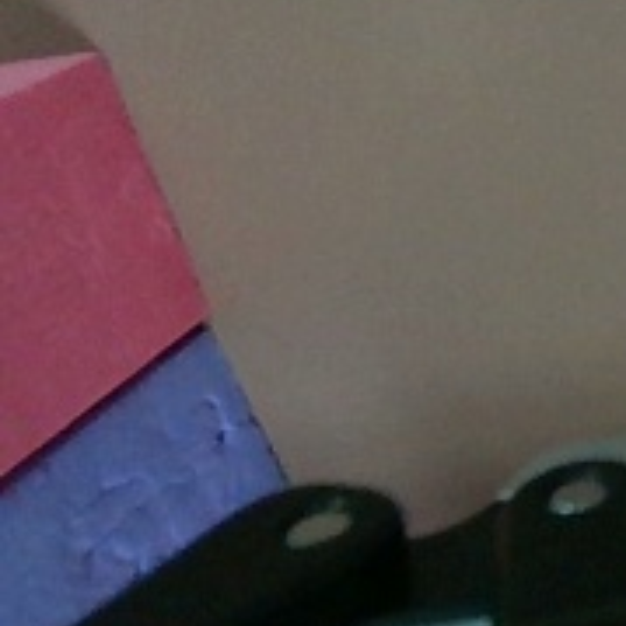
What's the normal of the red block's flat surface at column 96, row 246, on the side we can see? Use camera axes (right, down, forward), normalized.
x=0.73, y=-0.02, z=-0.68
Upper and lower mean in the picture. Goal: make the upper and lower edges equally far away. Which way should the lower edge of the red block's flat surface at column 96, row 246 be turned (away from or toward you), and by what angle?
Turn it away from me by 3°.
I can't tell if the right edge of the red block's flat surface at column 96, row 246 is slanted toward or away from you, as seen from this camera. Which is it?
Away.
